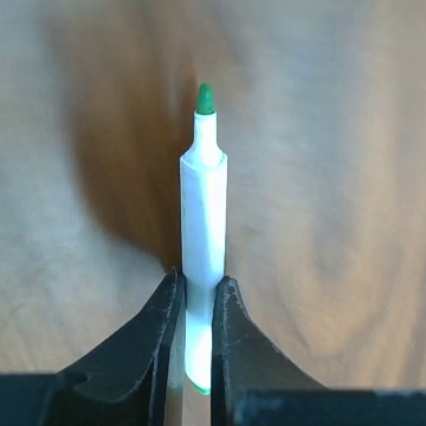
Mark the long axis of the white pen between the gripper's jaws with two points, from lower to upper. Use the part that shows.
(198, 393) and (206, 83)
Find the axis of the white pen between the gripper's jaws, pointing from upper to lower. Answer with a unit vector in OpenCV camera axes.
(-0.03, 0.86, 0.50)
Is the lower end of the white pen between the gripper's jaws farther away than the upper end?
Yes
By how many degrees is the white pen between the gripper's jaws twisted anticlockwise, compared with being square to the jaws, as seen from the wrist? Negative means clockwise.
-2
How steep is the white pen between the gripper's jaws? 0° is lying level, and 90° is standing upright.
0°
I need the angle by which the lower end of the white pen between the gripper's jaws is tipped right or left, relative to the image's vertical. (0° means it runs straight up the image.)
2° left
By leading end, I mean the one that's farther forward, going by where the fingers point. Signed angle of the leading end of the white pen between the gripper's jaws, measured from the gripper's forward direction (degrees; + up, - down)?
72
